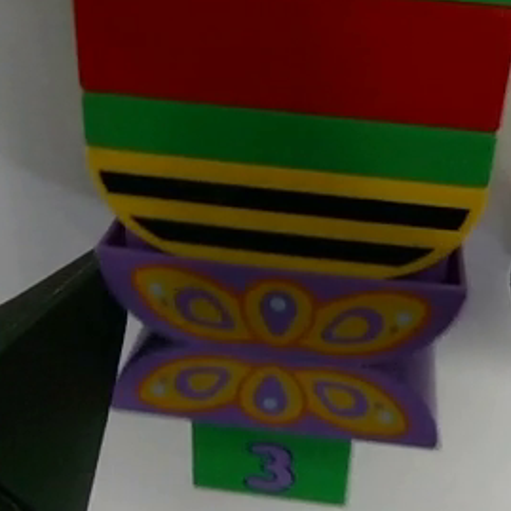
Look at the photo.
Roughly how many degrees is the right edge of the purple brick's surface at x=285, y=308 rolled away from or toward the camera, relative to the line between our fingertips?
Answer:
5° toward the camera
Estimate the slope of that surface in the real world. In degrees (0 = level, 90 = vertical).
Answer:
1°
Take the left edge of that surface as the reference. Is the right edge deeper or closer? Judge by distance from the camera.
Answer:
Closer
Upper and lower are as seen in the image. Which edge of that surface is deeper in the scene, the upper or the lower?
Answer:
The lower edge
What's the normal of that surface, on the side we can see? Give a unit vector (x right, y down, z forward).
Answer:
x=-0.16, y=0.58, z=-0.80
